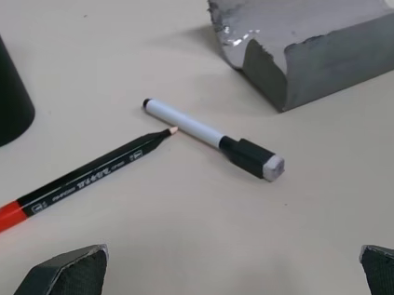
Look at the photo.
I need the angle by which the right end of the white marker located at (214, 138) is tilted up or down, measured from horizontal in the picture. down by 27 deg
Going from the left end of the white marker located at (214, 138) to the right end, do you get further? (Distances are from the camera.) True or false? false
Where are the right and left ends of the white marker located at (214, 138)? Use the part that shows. (282, 173) and (144, 102)
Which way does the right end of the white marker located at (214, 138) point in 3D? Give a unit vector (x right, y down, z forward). (0.68, 0.37, -0.64)
